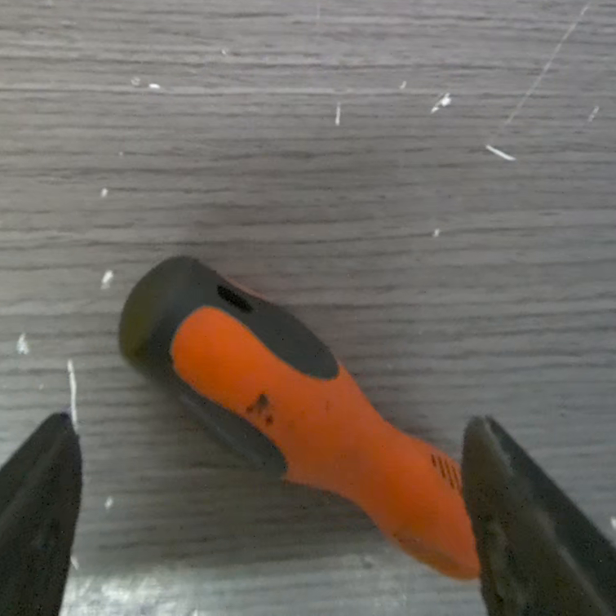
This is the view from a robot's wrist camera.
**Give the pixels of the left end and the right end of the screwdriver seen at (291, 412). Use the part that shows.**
(126, 298) and (488, 547)

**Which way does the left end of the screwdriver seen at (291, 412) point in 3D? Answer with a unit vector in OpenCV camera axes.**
(-0.79, -0.51, -0.33)

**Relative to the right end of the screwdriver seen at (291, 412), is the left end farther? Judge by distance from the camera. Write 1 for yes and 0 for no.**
0

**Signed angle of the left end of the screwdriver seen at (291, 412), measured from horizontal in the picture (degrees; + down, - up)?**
-35

